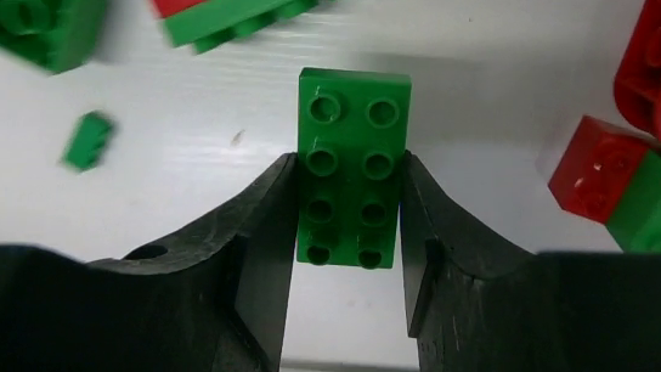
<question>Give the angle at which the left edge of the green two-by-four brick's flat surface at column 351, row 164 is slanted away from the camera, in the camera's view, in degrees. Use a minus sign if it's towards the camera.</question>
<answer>3</answer>
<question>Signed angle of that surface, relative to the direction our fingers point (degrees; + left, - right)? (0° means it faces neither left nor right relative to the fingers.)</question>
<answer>1</answer>
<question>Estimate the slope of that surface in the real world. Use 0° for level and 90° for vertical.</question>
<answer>4°</answer>
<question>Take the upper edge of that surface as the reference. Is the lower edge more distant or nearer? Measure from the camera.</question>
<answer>More distant</answer>
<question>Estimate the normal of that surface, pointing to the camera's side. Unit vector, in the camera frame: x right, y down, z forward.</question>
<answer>[-0.09, 0.48, -0.87]</answer>
